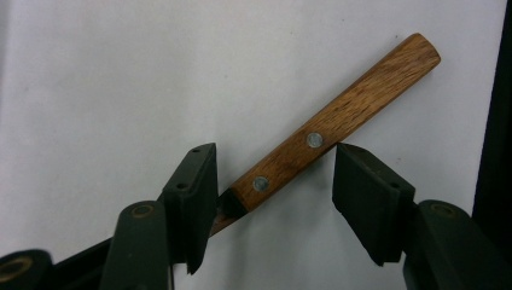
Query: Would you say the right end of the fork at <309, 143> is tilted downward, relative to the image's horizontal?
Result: No
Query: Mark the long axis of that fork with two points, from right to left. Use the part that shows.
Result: <431, 45> and <206, 226>
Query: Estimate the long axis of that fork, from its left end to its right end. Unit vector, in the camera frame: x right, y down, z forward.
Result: (0.78, -0.63, 0.00)
